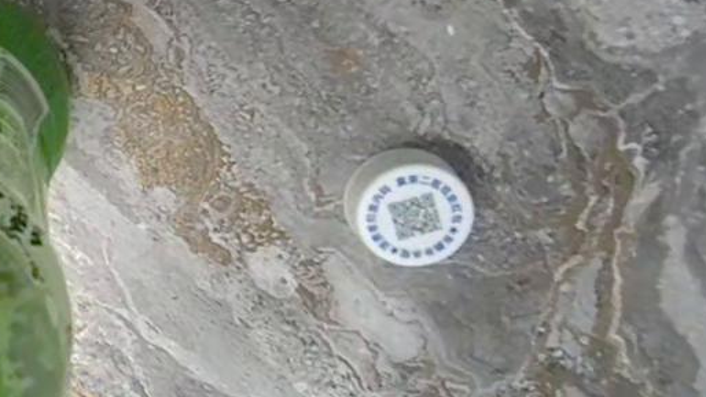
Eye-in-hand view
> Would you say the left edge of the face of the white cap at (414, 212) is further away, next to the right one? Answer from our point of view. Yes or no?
No
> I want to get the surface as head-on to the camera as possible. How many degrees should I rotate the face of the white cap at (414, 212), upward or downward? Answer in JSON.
{"turn": "up", "degrees": 16}
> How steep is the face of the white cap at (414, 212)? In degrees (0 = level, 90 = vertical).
5°
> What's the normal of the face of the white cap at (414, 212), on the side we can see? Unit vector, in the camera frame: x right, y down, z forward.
(0.19, 0.26, -0.94)
